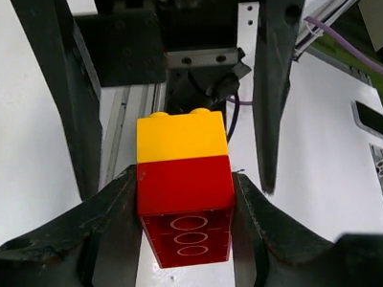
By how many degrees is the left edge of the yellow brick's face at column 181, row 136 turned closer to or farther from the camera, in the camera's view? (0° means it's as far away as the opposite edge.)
6 degrees farther

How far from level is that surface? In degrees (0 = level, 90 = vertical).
32 degrees

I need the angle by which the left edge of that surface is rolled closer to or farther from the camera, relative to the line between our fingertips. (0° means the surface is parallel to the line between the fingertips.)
2 degrees farther

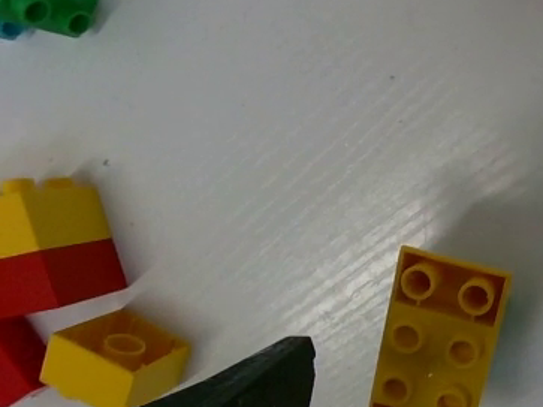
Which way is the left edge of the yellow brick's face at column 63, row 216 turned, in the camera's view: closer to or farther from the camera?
closer

